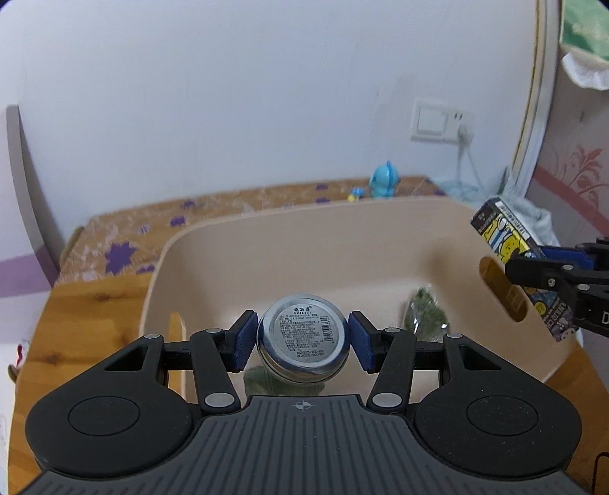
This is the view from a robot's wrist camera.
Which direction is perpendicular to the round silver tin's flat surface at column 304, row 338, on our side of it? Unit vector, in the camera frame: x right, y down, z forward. [0.07, -0.62, -0.78]
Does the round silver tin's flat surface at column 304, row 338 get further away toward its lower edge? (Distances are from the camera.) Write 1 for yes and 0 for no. 0
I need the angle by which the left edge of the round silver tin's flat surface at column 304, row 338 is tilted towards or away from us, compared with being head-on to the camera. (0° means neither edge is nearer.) Towards by 4°.
